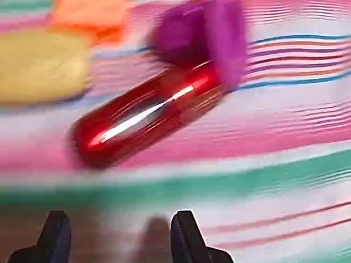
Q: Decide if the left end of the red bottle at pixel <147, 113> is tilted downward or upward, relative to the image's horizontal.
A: Downward.
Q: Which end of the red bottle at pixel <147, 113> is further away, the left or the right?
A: The right end.
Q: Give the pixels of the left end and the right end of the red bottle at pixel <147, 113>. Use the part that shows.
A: <76, 151> and <217, 75>
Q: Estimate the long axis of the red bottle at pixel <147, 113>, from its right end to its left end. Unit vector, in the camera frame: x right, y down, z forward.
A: x=-0.84, y=0.47, z=-0.26
